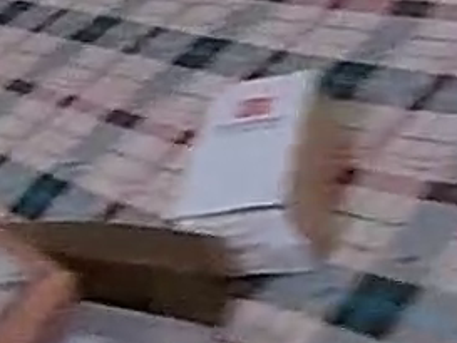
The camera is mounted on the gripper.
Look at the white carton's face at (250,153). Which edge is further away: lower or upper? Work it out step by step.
Normal (right, down, forward): x=-0.32, y=-0.79, z=-0.52
Result: The upper edge
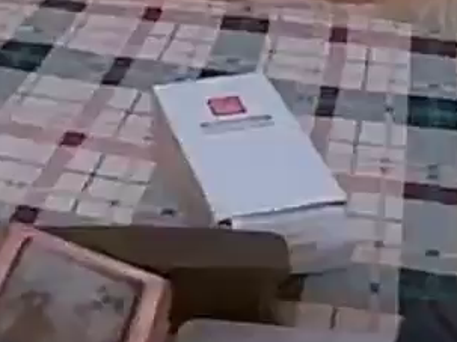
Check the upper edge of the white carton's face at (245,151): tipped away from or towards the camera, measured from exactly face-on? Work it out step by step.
Normal (right, down, forward): x=0.08, y=-0.81, z=-0.57
Result: Away from the camera
